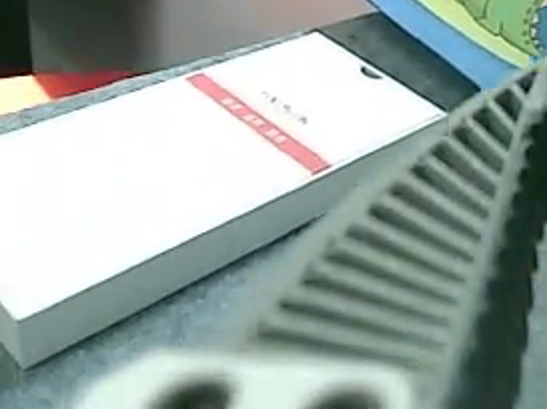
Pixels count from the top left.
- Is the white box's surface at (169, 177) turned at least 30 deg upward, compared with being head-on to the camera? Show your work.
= Normal (right, down, forward): (0.01, -0.78, -0.63)
Result: Yep
